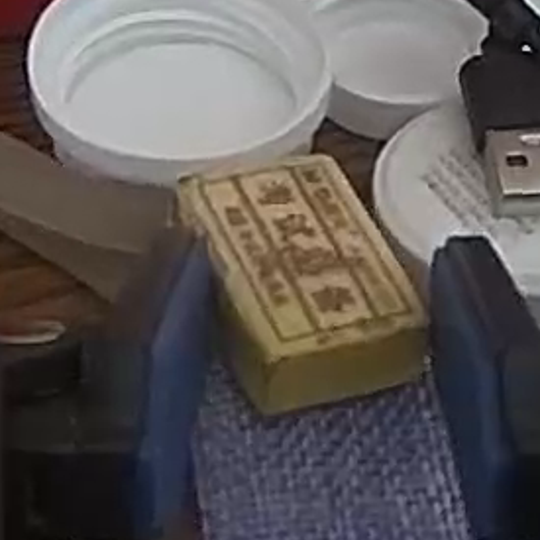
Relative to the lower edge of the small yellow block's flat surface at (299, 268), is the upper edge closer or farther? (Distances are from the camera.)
farther
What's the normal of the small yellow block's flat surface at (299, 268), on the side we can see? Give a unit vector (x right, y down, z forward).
x=0.00, y=-0.66, z=-0.75
